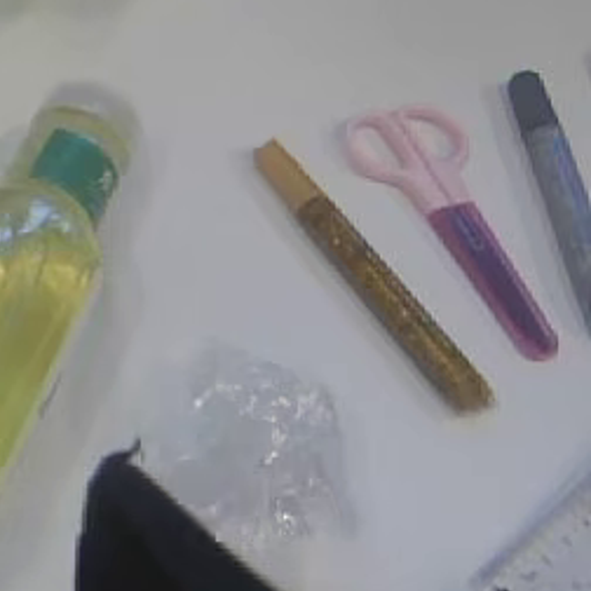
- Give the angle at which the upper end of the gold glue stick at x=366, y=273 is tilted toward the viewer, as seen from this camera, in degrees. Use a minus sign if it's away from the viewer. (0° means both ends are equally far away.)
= -19
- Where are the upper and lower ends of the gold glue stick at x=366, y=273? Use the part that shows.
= x=261, y=148 and x=481, y=410
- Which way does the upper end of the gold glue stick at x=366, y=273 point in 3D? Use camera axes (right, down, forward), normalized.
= (-0.55, -0.77, 0.33)
